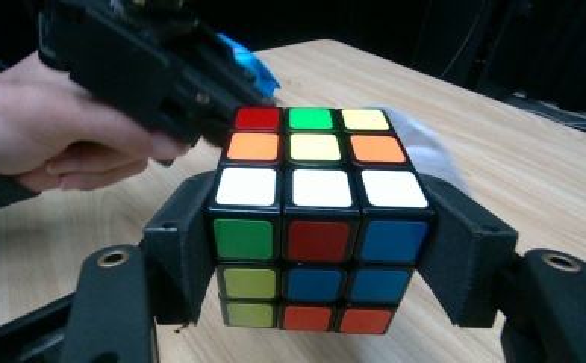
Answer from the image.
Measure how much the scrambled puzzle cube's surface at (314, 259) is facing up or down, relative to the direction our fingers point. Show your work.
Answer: Normal (right, down, forward): x=0.02, y=0.59, z=-0.81
Fingers: x=-0.04, y=-0.31, z=0.95
Result: 18° down
